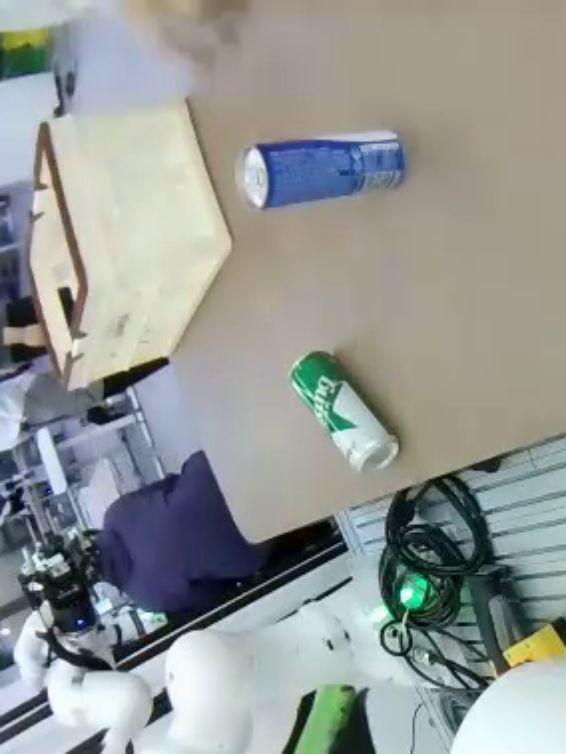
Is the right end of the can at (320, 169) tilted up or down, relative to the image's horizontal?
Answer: Up
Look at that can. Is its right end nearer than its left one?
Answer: No
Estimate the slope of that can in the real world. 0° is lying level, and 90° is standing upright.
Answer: 83 deg
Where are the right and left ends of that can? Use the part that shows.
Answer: (404, 155) and (237, 185)
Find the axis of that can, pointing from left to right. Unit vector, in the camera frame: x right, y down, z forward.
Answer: [0.89, -0.31, 0.35]
